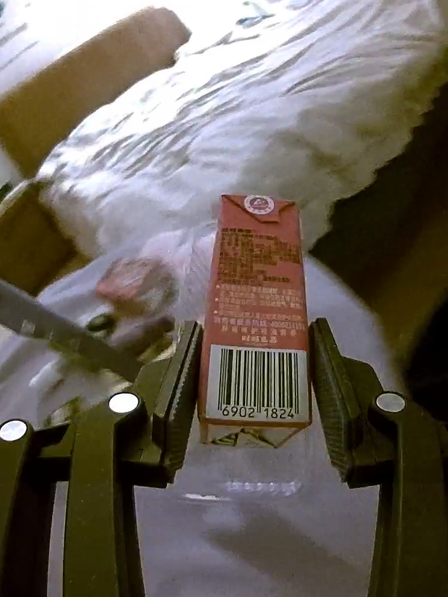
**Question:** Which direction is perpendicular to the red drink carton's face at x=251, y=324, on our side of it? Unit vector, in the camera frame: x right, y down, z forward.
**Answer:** (0.08, -0.50, -0.86)

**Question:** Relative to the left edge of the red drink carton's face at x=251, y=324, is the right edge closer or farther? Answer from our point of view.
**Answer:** farther

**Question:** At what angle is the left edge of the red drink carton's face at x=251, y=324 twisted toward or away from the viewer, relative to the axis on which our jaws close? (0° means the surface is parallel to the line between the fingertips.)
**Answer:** 8 degrees toward

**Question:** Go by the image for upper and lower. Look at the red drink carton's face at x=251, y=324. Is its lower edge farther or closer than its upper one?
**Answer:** closer

